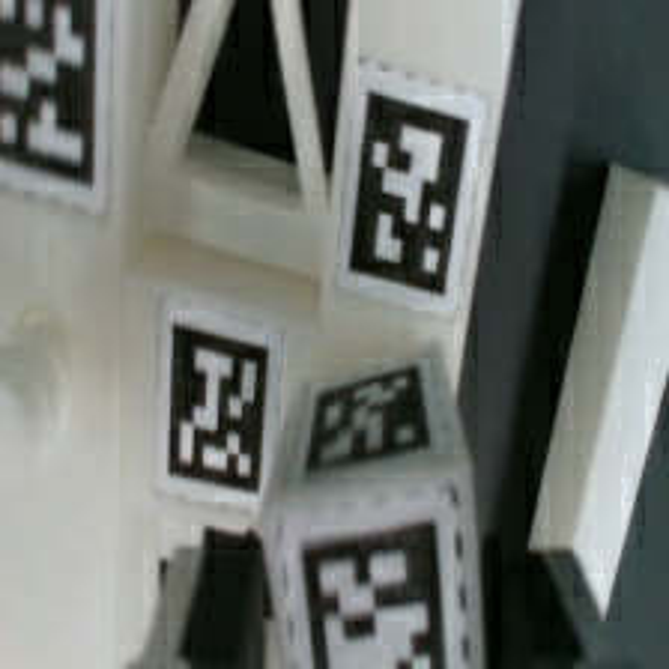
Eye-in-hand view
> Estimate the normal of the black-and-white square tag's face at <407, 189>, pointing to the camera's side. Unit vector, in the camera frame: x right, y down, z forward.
(-0.02, 0.34, -0.94)
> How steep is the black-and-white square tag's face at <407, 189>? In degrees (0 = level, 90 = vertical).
1°.
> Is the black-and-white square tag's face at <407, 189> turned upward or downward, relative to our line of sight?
Downward.
